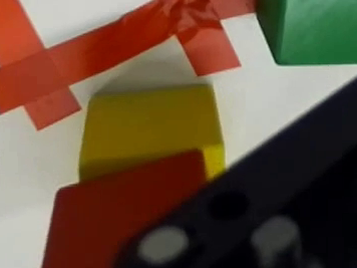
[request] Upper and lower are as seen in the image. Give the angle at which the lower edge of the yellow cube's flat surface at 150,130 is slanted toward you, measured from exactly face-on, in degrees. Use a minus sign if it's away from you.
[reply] 59
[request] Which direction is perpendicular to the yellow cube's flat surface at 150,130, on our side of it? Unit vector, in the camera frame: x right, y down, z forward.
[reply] x=-0.06, y=-0.85, z=-0.52
